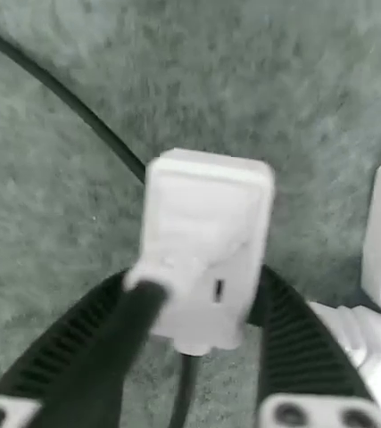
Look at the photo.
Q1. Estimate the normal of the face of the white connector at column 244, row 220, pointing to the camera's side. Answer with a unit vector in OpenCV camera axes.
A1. x=-0.09, y=0.27, z=-0.96

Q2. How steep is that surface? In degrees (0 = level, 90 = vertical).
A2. 9°

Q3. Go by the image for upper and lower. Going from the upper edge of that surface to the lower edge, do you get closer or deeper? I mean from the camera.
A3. Deeper

